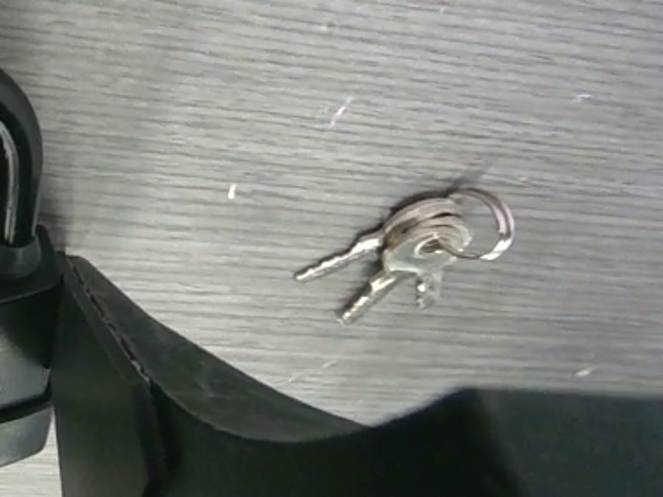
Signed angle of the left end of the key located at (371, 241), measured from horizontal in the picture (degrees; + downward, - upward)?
32
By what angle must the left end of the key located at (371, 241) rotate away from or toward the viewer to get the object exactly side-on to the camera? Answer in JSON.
{"turn": "toward", "degrees": 13}
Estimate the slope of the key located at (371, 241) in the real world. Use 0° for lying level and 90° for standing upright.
3 degrees
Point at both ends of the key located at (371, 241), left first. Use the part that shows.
(300, 284) and (448, 193)
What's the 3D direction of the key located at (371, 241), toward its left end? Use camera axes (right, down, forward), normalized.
x=-0.78, y=0.56, z=0.26
